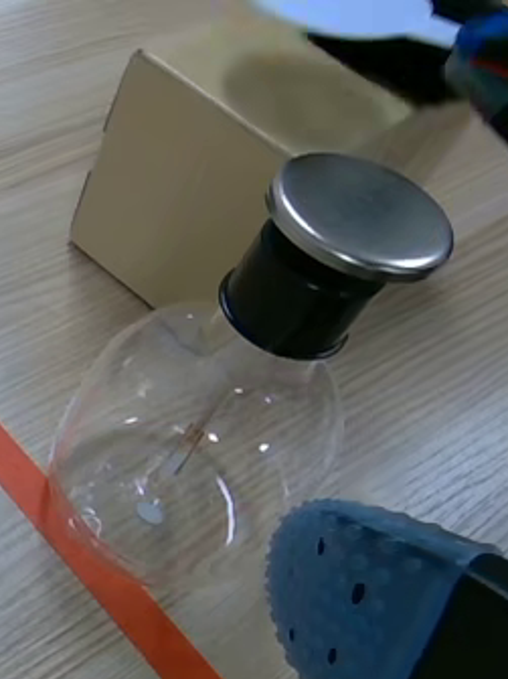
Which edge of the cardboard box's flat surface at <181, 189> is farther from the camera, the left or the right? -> left
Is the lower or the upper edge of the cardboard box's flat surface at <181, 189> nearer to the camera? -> upper
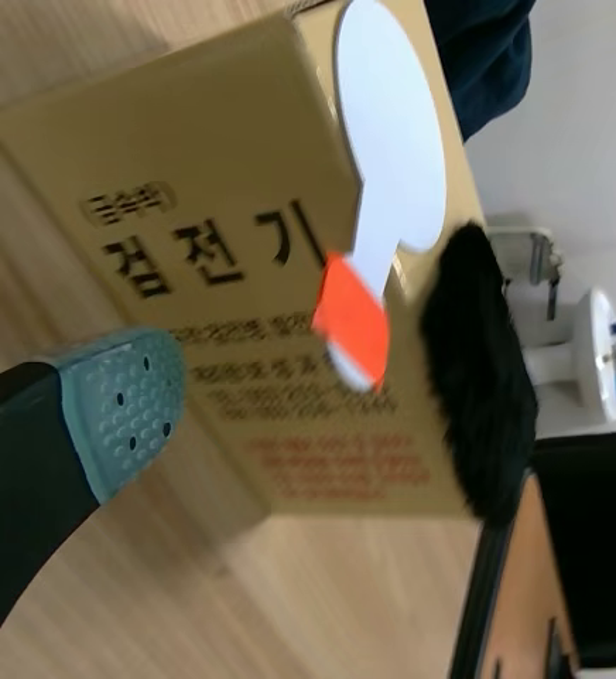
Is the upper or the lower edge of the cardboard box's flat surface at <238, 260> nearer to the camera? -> upper
